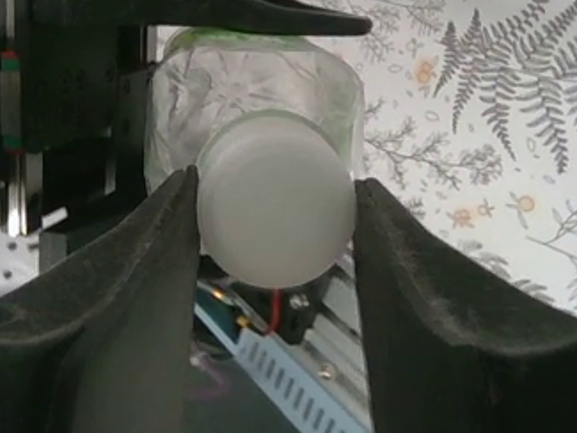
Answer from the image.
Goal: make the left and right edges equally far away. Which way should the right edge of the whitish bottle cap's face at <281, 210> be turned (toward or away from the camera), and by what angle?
Turn it toward the camera by 6 degrees
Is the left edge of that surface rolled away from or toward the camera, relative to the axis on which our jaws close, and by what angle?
Toward the camera by 6 degrees
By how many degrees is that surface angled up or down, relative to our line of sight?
Down by 14 degrees
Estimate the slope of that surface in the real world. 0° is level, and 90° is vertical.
54 degrees
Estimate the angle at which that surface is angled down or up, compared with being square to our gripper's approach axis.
Up by 45 degrees
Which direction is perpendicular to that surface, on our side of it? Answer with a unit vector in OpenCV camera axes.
x=0.11, y=0.25, z=-0.96
